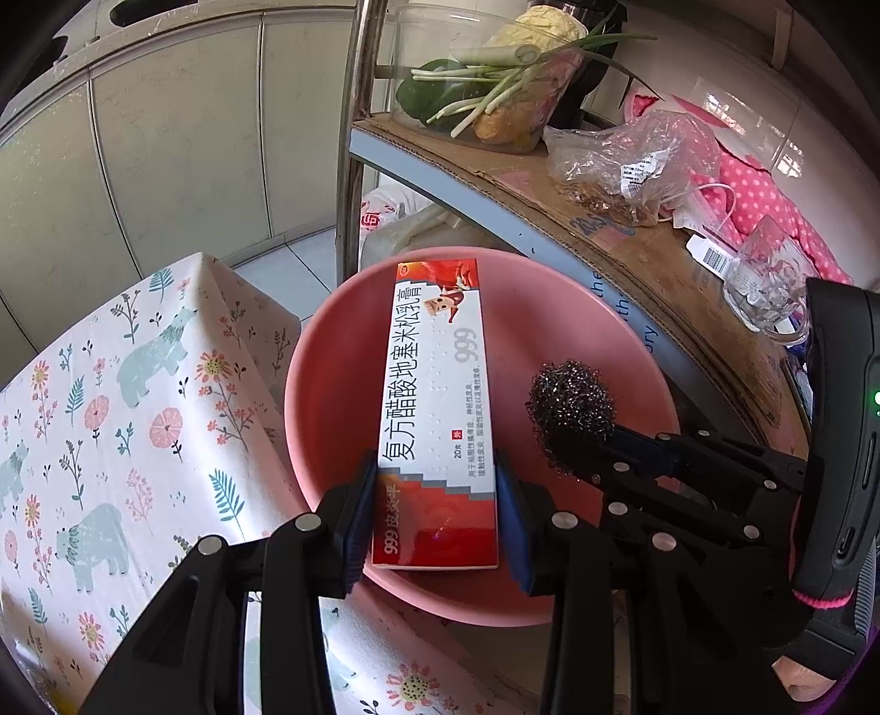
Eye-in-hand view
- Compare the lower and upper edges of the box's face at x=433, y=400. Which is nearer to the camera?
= the lower edge
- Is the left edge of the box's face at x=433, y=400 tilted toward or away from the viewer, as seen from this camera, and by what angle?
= away from the viewer by 9°
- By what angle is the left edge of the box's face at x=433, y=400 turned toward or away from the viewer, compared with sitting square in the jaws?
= away from the viewer by 8°
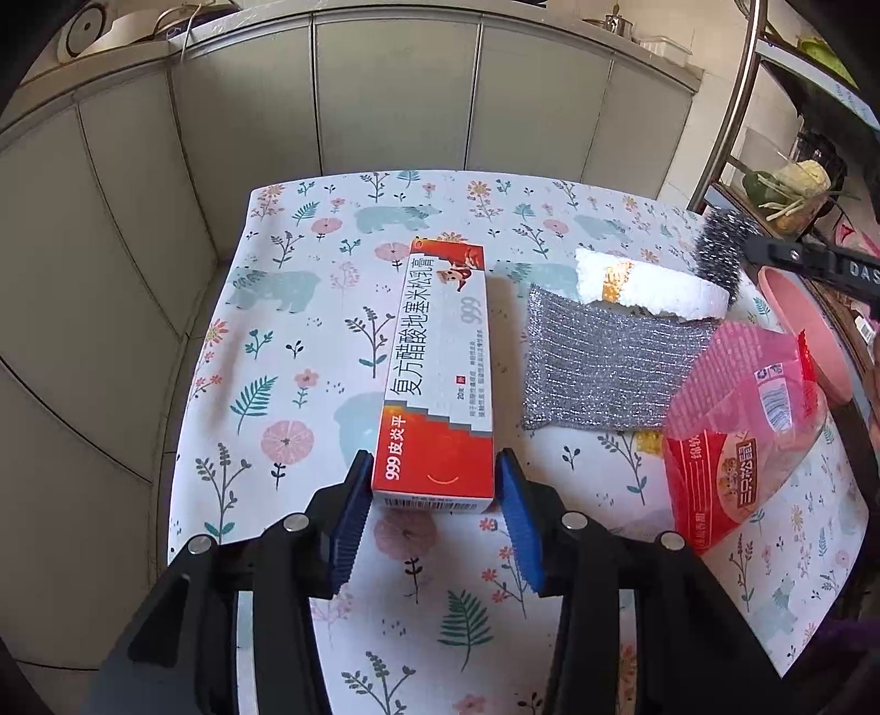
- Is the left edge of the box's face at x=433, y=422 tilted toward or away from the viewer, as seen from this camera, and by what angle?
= away from the viewer by 2°
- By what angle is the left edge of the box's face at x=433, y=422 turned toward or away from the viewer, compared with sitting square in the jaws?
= away from the viewer by 2°
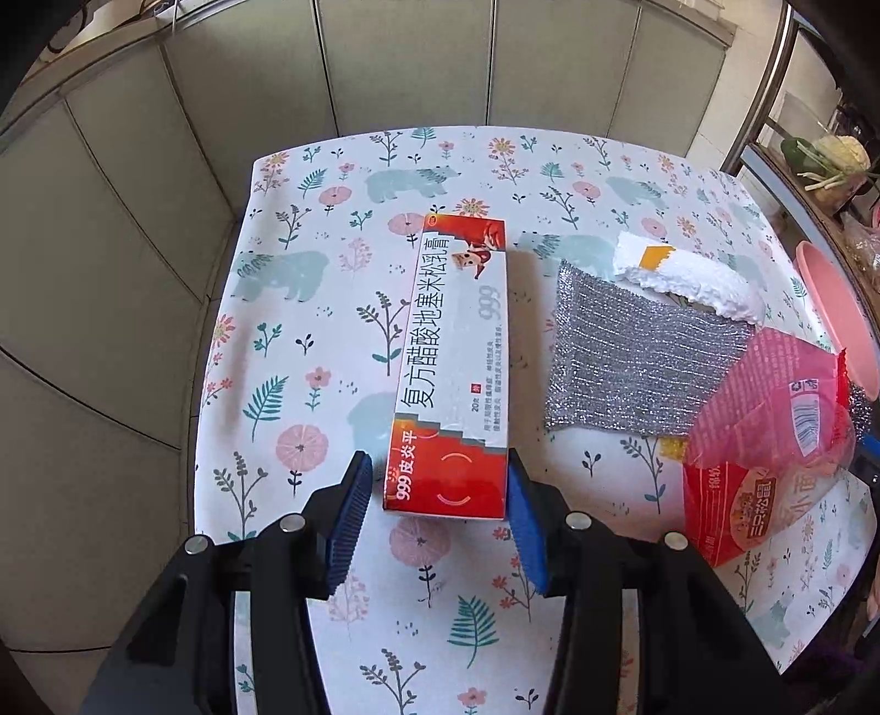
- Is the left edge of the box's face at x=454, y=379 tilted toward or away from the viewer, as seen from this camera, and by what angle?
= toward the viewer by 3°
